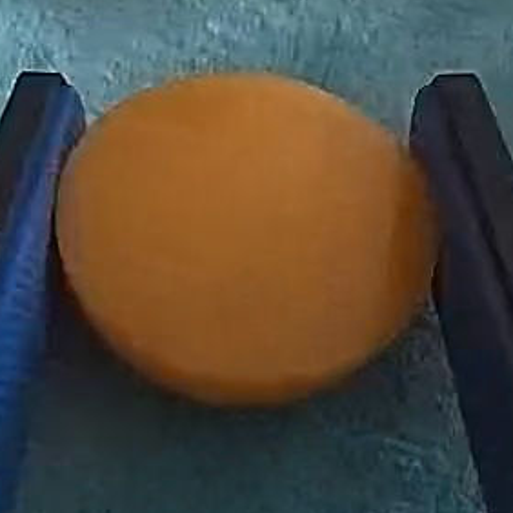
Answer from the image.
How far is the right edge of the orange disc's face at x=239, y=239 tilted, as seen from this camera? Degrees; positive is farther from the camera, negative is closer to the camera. 2
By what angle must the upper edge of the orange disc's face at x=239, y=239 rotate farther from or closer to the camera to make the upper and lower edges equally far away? turn it 23° closer to the camera
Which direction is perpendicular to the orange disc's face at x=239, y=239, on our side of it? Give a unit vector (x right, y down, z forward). [0.05, -0.38, -0.92]
